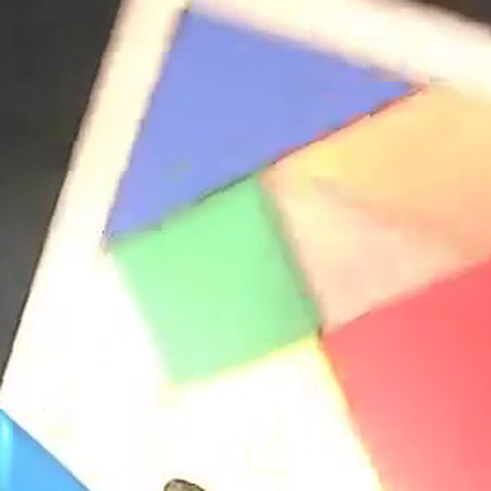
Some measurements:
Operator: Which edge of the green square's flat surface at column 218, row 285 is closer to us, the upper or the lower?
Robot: the upper edge
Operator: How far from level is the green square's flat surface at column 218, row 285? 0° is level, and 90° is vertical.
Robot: 0°
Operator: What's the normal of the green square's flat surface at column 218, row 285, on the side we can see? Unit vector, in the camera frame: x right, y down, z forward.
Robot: x=0.11, y=0.16, z=-0.98
